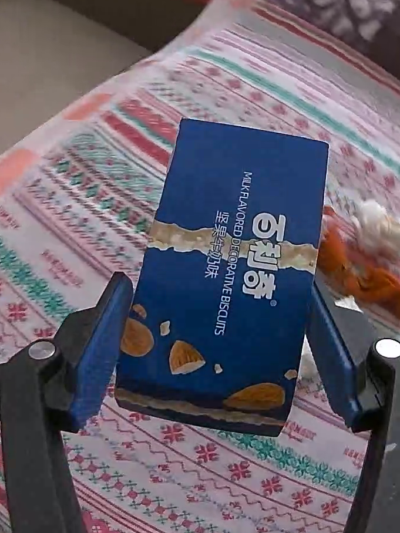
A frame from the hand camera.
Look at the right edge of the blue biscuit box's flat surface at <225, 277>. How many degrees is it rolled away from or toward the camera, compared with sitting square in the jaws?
Toward by 3°
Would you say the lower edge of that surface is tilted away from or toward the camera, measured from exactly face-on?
Toward
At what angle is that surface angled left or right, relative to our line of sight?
Left by 1°
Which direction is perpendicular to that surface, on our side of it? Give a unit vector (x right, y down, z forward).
x=-0.09, y=-0.17, z=-0.98
